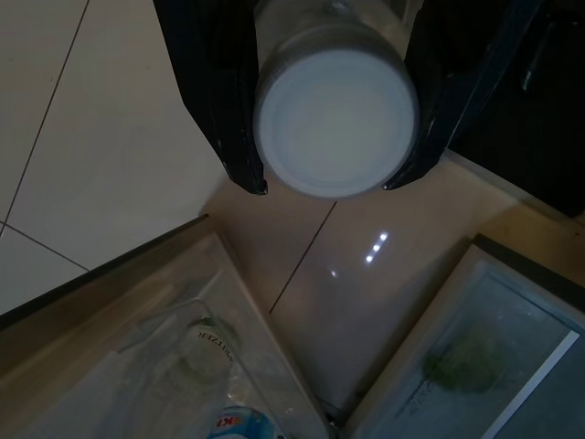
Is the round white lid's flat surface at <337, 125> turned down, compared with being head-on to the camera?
Yep
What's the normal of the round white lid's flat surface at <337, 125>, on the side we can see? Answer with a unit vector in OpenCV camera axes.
x=0.03, y=0.60, z=-0.80
